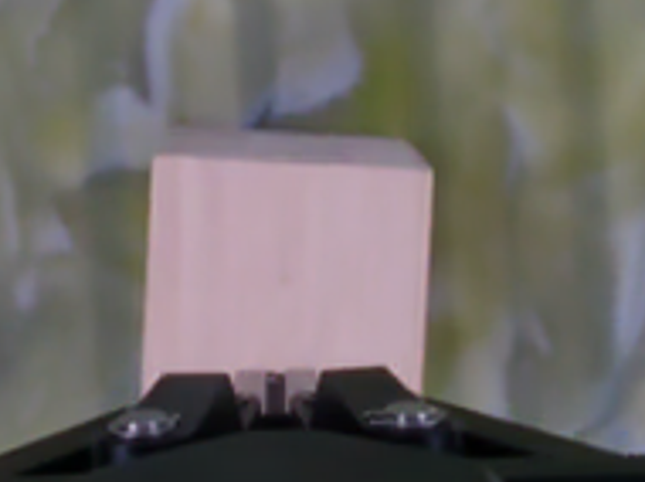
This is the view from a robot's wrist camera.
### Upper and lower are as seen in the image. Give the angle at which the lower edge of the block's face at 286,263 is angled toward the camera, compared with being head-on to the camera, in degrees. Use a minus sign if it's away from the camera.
-10

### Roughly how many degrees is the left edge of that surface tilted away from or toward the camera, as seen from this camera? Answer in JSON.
{"direction": "none", "degrees": 0}

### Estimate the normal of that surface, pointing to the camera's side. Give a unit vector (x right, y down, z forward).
[0.03, 0.15, -0.99]

